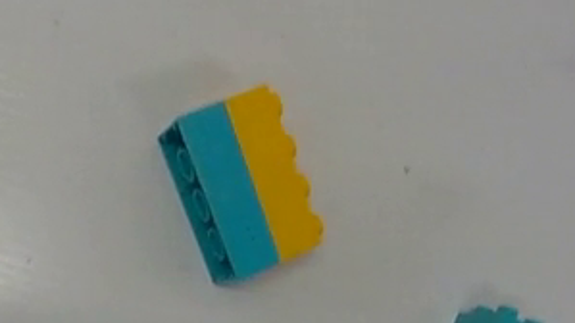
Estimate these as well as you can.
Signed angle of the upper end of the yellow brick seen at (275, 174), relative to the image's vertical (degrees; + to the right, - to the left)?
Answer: -20
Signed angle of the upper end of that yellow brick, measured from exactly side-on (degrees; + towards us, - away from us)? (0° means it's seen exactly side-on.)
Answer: -1
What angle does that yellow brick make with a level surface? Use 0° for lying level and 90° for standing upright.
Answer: 0 degrees.
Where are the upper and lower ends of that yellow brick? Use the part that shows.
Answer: (245, 92) and (304, 253)
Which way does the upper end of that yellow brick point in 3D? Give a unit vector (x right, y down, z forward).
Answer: (-0.37, -0.93, 0.03)
